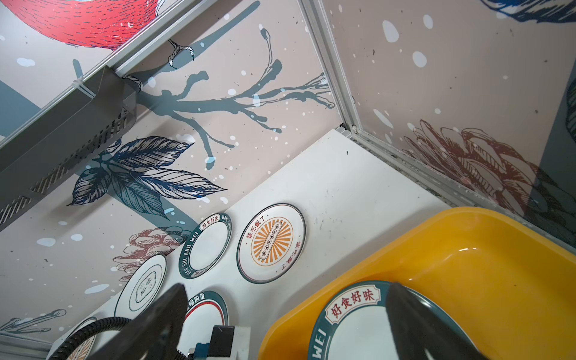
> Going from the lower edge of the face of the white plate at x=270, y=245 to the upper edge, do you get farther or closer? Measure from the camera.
farther
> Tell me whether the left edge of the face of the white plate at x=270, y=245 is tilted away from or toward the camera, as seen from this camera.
away from the camera
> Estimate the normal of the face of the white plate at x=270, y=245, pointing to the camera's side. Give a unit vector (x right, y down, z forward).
x=-0.48, y=-0.63, z=-0.62
